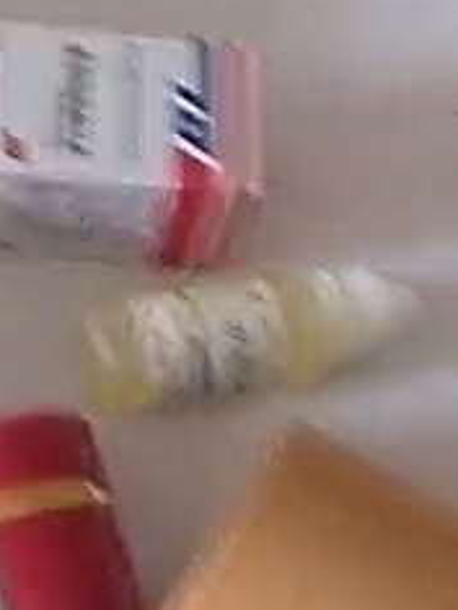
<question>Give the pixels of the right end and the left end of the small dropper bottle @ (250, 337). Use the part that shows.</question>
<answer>(419, 304) and (80, 365)</answer>
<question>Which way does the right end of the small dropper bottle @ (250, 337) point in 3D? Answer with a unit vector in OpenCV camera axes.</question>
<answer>(0.89, -0.15, 0.43)</answer>
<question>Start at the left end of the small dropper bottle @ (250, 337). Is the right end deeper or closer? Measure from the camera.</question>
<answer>Deeper.</answer>
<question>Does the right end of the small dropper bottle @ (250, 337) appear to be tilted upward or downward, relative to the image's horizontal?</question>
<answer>Up.</answer>
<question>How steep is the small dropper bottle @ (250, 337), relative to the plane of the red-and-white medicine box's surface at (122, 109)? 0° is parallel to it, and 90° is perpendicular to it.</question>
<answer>9 degrees.</answer>
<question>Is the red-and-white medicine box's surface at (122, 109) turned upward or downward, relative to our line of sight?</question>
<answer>Up.</answer>
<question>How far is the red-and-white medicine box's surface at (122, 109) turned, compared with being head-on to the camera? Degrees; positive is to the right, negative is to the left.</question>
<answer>10</answer>
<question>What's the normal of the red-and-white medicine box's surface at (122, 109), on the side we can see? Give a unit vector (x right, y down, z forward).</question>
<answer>(0.20, -0.41, -0.89)</answer>
